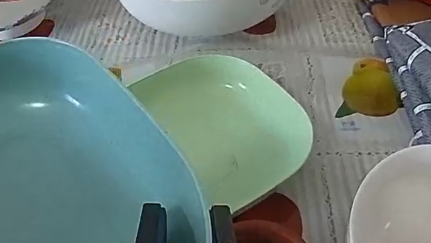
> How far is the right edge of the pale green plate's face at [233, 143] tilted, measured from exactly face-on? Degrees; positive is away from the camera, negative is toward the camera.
-2
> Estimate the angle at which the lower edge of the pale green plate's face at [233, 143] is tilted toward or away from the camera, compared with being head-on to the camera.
39 deg toward the camera
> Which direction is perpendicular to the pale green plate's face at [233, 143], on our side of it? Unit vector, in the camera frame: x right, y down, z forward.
[-0.06, -0.67, -0.74]
